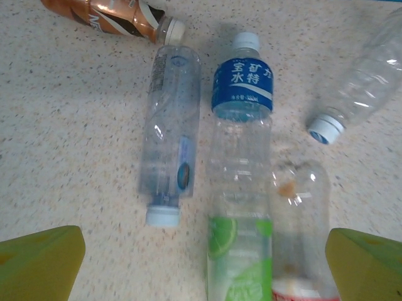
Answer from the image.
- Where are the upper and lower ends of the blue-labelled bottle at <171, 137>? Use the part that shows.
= <177, 45> and <165, 226>
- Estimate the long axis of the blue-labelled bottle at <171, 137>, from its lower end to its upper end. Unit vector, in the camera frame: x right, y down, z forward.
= x=0.05, y=-0.99, z=0.16
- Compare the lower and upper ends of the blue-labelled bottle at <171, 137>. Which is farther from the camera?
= Upper
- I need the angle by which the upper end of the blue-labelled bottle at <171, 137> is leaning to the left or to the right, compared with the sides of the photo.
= 4 degrees right
